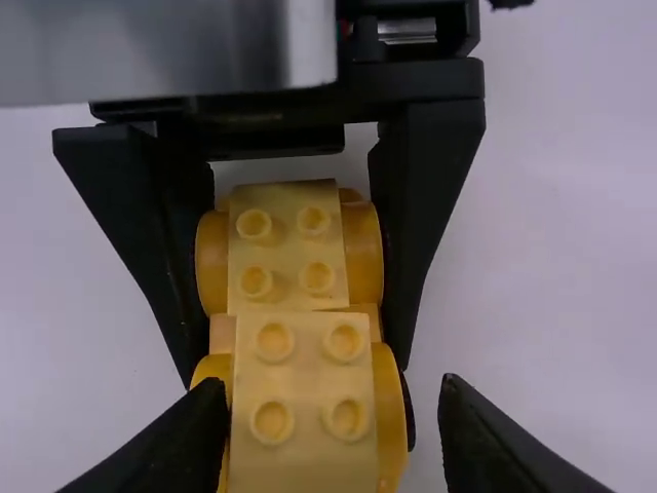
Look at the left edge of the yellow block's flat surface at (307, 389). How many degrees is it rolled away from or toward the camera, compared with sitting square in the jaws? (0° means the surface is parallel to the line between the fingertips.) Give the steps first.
Normal (right, down, forward): (0.10, -0.39, -0.91)
Line between the fingertips: (1.00, -0.01, -0.01)
Result: 7 deg toward the camera.
